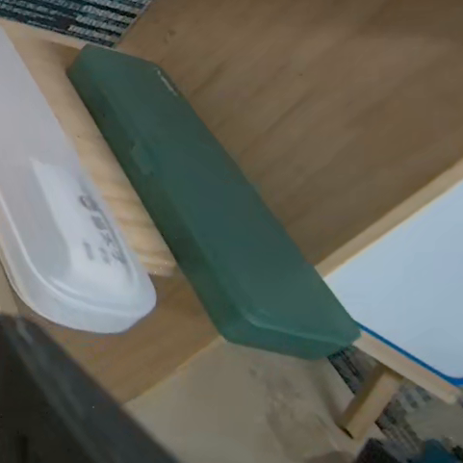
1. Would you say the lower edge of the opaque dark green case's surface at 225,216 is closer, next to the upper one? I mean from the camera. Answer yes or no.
Yes.
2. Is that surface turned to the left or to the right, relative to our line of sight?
To the right.
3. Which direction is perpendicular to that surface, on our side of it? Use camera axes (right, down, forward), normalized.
(0.59, -0.62, -0.52)
